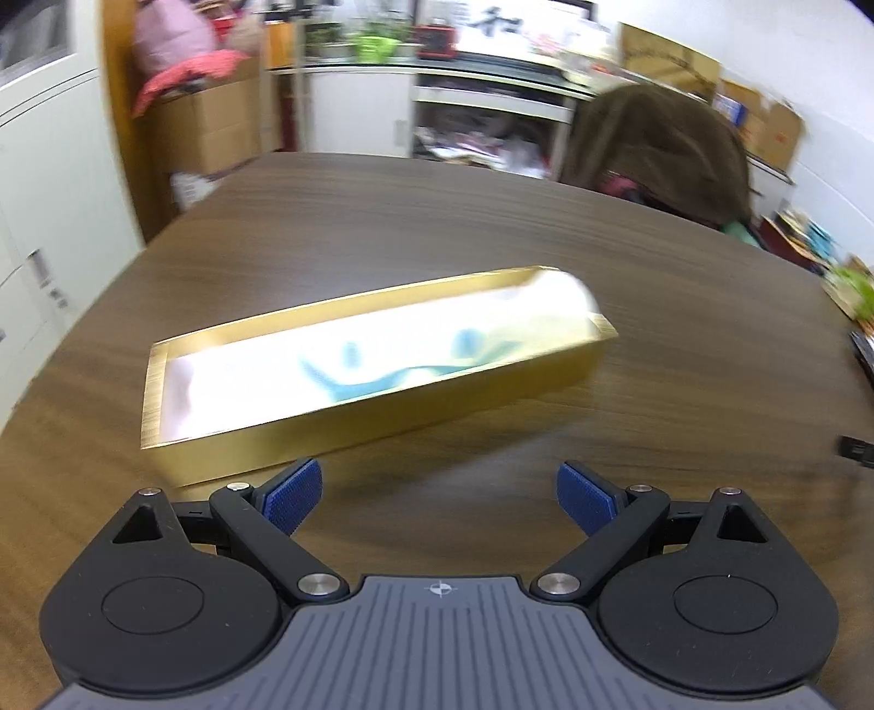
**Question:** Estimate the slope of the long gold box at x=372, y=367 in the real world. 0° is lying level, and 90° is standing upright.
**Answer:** 1°.

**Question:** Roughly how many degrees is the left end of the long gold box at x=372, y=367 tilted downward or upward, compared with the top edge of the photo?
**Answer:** Downward by 13°.

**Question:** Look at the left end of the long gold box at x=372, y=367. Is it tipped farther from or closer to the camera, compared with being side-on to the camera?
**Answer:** Closer to the camera.

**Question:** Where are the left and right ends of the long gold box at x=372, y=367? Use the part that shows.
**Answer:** x=134, y=423 and x=613, y=315

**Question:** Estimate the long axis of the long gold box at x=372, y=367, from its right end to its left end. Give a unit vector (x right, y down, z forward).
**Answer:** [-0.94, 0.21, -0.28]

